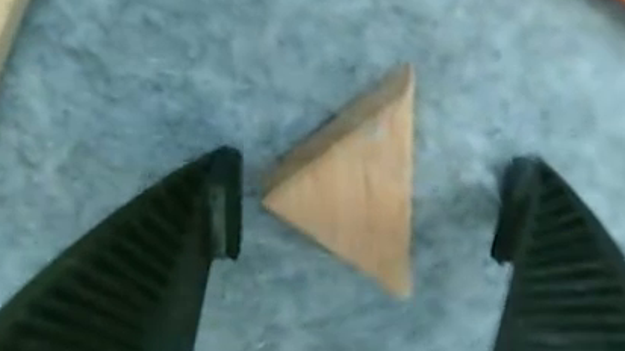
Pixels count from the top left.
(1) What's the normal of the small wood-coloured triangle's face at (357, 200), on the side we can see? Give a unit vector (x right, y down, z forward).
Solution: [-0.02, 0.65, -0.76]
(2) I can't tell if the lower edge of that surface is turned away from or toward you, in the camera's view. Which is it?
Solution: Away.
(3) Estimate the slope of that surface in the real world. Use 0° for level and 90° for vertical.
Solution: 2 degrees.
